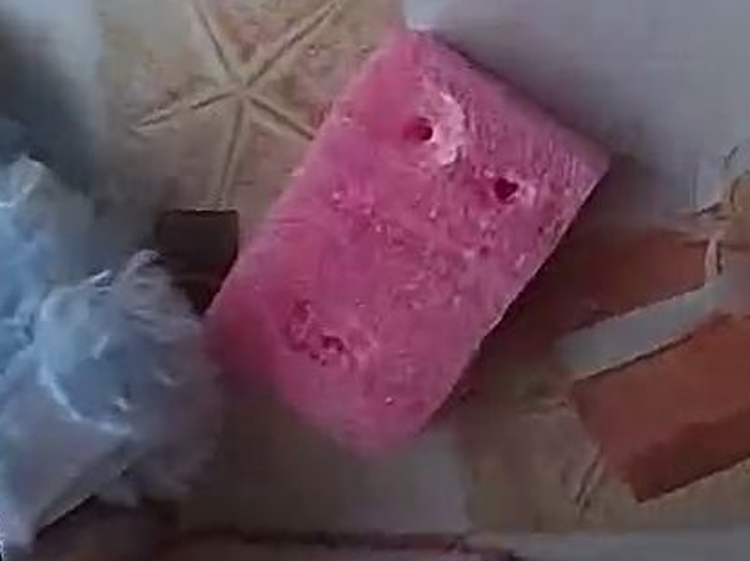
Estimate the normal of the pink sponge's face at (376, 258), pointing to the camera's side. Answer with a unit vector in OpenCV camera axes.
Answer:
x=-0.29, y=0.26, z=-0.92
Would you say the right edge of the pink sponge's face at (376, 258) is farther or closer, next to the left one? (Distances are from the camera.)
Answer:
Closer.
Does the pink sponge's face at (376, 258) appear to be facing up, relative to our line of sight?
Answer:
No.
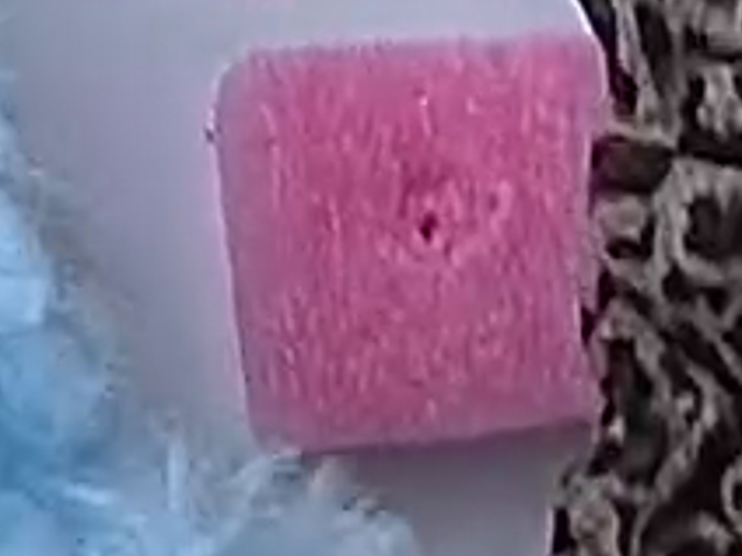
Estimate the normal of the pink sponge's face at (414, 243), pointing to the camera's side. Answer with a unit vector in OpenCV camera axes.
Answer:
x=0.29, y=-0.06, z=-0.96
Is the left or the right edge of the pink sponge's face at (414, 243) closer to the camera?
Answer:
Left.
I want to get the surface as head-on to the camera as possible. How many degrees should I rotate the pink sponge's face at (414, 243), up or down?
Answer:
Turn it 4° down.
